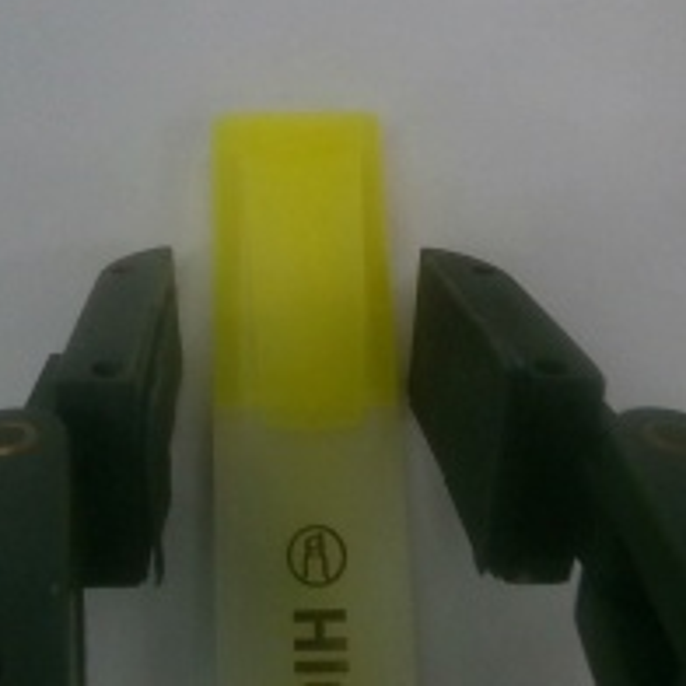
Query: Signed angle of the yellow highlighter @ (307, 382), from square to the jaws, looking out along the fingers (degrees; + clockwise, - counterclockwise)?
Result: -2
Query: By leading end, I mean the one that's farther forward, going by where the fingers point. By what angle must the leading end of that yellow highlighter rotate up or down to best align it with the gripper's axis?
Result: Turn it 63° down.
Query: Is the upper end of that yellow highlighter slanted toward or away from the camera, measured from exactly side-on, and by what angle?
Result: 1° away from the camera.
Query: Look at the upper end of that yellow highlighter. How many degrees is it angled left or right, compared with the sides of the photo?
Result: 2° left.
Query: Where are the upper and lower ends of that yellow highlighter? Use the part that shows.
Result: (295, 110) and (319, 684)
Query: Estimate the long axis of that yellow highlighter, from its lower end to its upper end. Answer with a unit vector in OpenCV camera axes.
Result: (-0.04, -1.00, 0.06)
